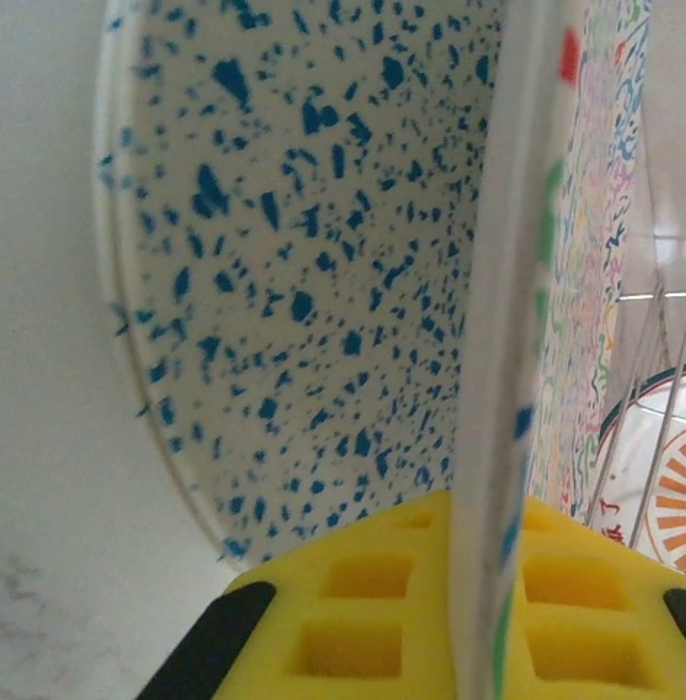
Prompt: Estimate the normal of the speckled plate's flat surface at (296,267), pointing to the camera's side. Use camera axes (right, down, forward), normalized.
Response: [0.74, 0.18, -0.64]

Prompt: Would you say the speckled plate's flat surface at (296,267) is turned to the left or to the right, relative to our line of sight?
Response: To the right.

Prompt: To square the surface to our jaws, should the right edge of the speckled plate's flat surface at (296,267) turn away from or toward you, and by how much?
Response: Turn it toward me by 60°.

